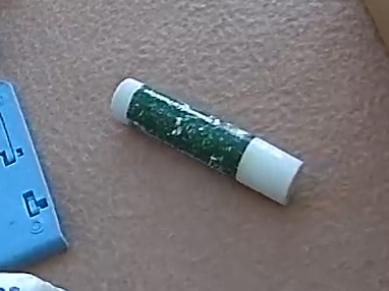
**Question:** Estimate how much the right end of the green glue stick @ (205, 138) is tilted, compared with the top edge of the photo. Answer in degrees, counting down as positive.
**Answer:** 28

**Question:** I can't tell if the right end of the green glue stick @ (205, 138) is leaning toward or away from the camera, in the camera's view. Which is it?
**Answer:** toward the camera

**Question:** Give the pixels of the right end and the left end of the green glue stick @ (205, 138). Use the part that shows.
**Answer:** (295, 187) and (114, 92)

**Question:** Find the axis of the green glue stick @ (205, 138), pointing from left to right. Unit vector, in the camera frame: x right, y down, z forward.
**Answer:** x=0.85, y=0.43, z=-0.30

